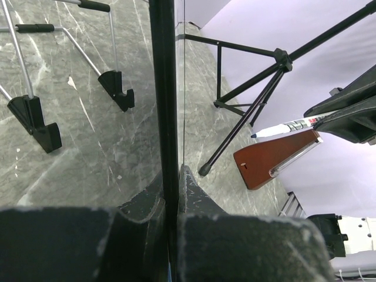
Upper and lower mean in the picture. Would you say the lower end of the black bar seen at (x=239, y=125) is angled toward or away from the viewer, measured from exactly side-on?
toward the viewer
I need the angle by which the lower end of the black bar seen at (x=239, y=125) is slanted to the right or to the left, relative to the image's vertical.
to the left by 38 degrees
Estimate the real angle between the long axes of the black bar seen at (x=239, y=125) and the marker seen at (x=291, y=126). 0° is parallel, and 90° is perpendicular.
35 degrees
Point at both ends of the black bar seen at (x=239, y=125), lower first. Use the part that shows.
(x=200, y=175) and (x=282, y=70)
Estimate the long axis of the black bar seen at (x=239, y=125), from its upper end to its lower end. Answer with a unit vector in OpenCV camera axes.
[-0.62, 0.76, -0.19]
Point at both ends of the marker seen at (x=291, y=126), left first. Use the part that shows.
(x=251, y=137) and (x=337, y=113)
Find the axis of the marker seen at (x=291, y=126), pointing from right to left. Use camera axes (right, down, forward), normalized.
[-0.93, 0.24, -0.28]
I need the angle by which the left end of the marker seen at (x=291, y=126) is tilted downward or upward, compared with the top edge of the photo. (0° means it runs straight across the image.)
downward by 16 degrees
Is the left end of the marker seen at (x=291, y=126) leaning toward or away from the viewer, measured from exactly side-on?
toward the viewer
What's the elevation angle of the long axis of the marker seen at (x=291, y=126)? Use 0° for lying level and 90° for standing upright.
37 degrees
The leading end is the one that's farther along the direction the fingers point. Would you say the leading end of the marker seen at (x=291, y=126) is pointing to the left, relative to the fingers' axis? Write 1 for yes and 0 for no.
0
